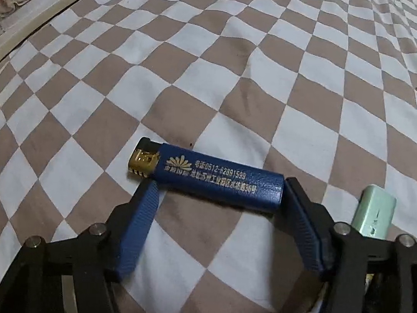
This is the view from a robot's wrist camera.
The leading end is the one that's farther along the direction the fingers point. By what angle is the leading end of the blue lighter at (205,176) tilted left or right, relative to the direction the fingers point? left by 75°
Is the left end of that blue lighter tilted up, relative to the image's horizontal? yes
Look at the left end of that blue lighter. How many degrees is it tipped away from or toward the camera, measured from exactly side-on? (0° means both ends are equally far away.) away by 11°
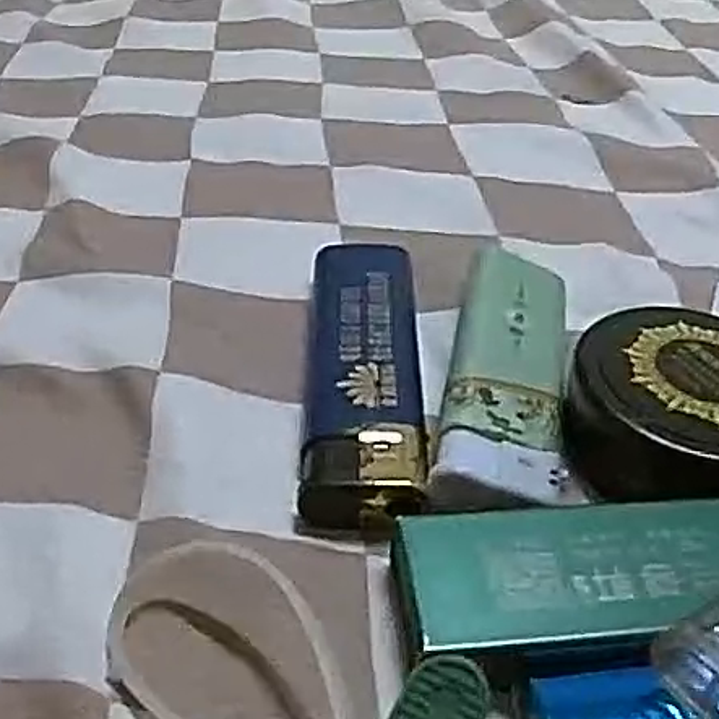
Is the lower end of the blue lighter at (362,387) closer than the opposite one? yes
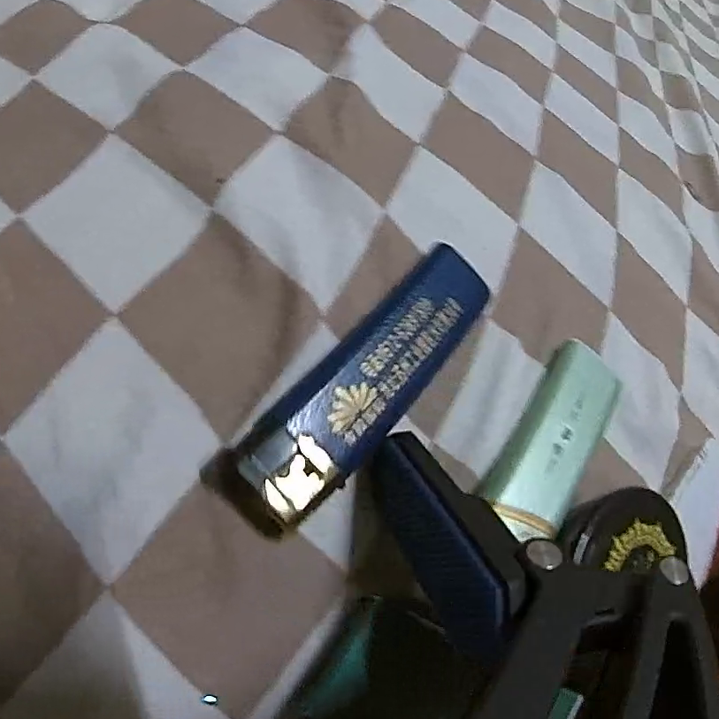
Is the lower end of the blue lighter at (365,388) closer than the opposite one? yes
